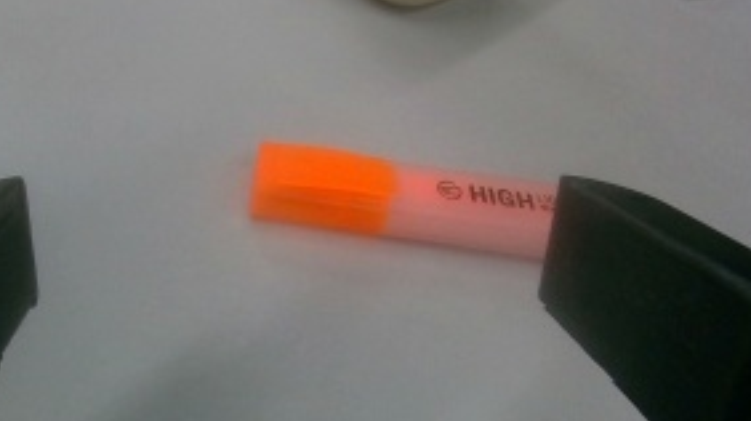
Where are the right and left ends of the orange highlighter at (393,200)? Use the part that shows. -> (551,226) and (254,177)
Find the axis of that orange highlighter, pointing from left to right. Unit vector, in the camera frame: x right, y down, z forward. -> [0.96, 0.15, 0.24]
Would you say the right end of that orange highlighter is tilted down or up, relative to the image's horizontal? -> Down.
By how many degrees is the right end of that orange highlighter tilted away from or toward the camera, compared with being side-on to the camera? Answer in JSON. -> {"direction": "away", "degrees": 16}
